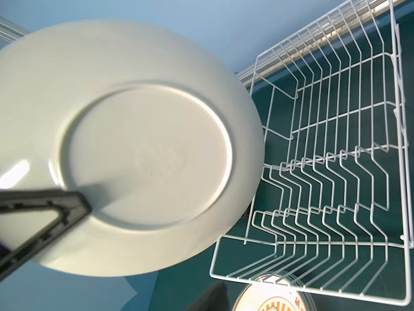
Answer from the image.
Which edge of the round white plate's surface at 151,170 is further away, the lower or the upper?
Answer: lower
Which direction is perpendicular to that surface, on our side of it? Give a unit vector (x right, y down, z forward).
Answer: [0.19, 0.13, -0.97]
